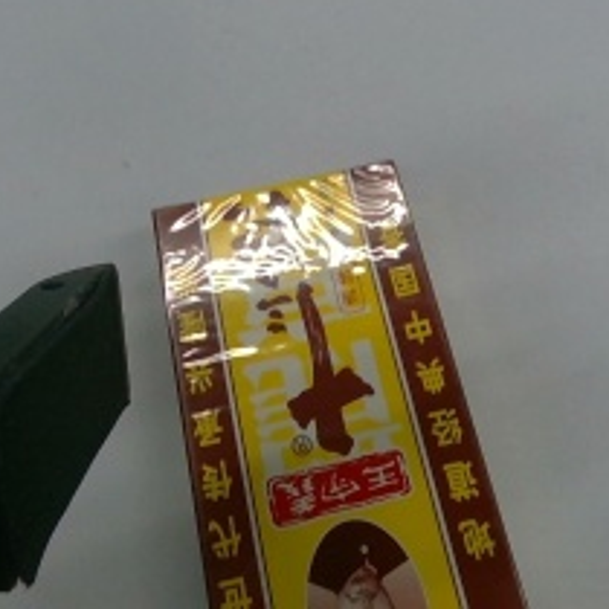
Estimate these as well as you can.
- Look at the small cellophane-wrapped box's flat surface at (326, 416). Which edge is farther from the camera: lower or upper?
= The upper edge
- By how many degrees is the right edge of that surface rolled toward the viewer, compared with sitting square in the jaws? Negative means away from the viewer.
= 2
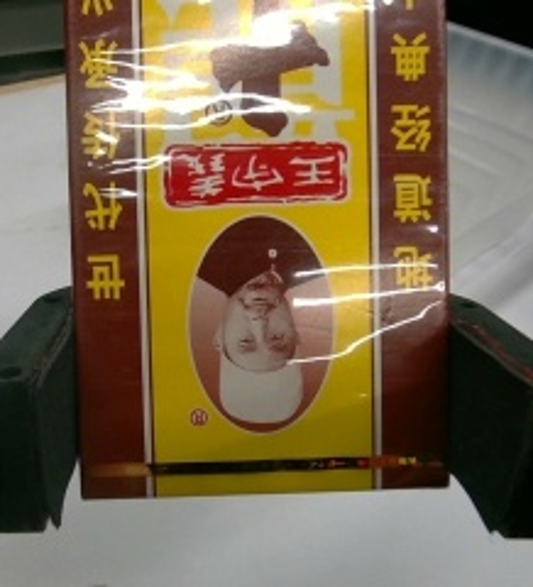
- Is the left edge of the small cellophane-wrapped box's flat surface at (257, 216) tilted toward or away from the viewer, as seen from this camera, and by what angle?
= Toward the viewer by 7°
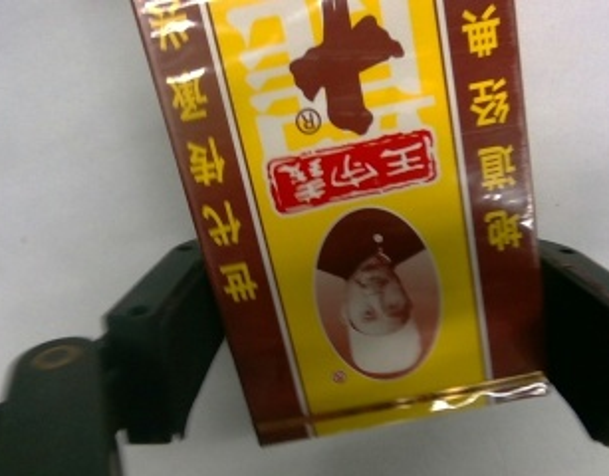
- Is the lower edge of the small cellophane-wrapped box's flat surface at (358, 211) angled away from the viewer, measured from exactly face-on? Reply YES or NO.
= YES
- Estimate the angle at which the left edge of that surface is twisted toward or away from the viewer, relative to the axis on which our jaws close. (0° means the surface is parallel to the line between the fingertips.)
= 0°
